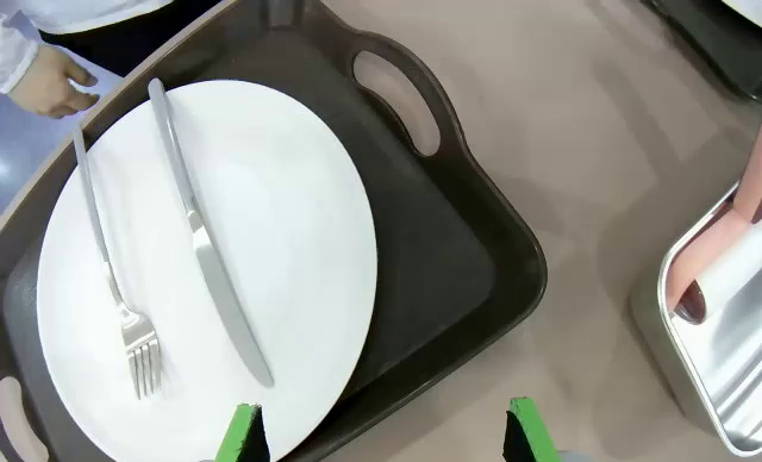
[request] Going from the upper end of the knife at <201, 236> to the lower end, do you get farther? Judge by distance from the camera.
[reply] no
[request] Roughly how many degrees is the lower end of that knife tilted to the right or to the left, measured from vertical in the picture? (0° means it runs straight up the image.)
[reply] 20 deg right
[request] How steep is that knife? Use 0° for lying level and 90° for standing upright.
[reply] 5 deg
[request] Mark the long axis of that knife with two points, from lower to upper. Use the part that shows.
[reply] <264, 389> and <152, 79>
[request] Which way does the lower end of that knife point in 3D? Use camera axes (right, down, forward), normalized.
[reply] x=0.42, y=0.89, z=-0.19
